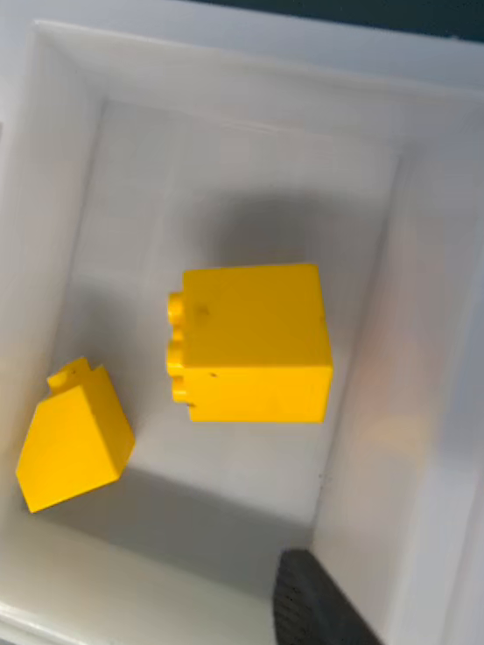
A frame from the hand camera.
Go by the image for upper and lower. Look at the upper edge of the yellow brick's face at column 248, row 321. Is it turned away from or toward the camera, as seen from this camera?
away
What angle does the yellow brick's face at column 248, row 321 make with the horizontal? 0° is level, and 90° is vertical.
22°
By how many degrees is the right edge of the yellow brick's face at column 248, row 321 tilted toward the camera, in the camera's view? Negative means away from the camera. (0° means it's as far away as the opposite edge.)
-5
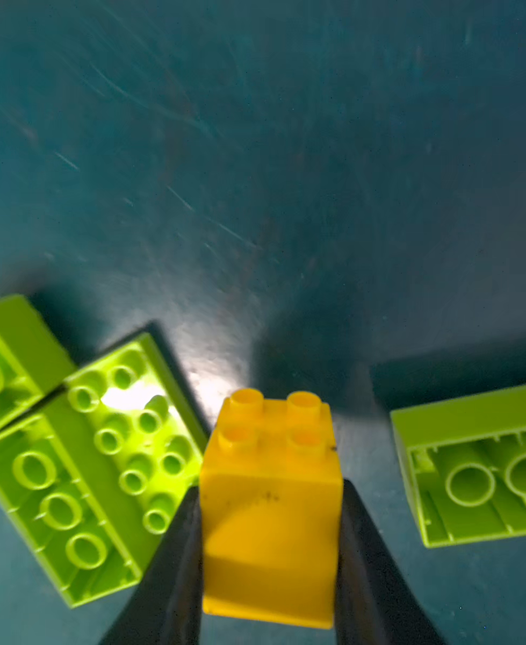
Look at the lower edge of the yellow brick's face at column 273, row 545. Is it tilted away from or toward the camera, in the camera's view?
away
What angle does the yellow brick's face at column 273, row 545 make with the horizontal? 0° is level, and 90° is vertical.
6°
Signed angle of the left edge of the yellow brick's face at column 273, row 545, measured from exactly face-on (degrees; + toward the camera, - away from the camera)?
-3
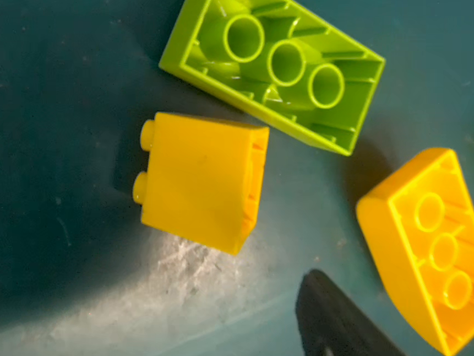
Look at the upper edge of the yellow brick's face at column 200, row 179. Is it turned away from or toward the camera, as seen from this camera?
toward
